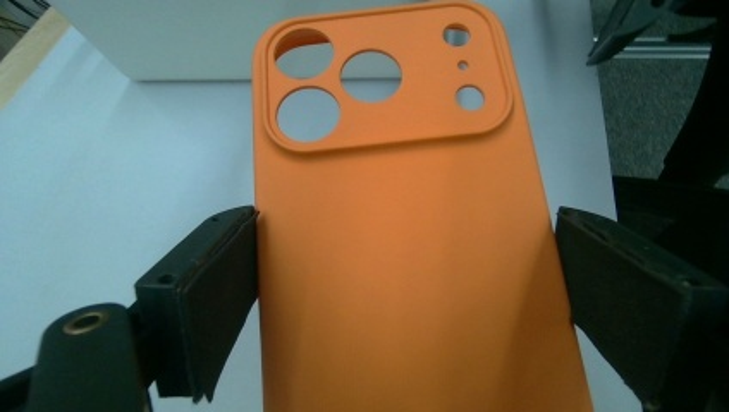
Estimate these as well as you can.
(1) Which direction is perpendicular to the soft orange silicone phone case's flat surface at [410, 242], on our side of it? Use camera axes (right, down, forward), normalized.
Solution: [-0.02, -0.24, -0.97]
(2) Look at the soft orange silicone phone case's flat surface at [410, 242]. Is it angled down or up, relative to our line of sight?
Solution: up
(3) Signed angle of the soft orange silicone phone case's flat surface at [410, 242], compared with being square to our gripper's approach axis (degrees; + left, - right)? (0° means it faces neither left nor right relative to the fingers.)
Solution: 1
